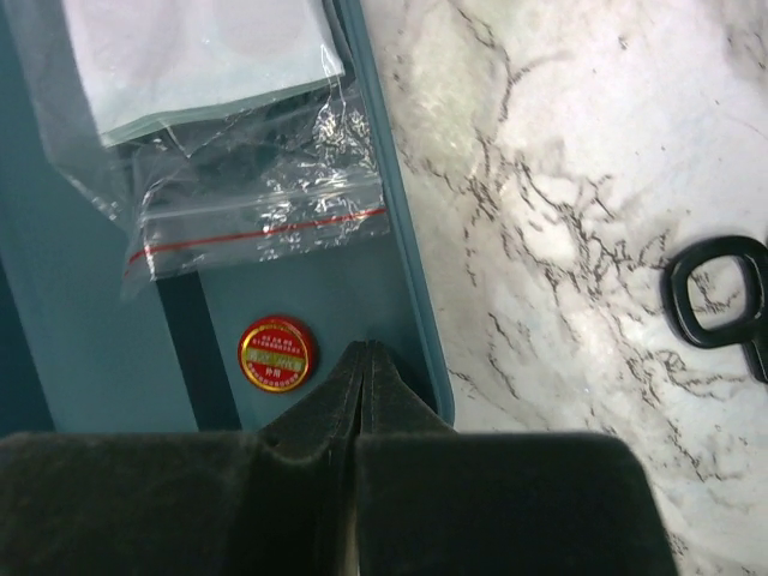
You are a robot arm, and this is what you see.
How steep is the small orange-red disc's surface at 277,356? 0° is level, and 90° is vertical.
6 degrees
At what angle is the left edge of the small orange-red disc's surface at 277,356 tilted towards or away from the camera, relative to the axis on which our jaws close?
10 degrees away from the camera
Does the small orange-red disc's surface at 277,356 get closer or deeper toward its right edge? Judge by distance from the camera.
closer
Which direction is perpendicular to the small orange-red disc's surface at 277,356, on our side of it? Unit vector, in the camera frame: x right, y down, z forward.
x=-0.18, y=0.03, z=-0.98
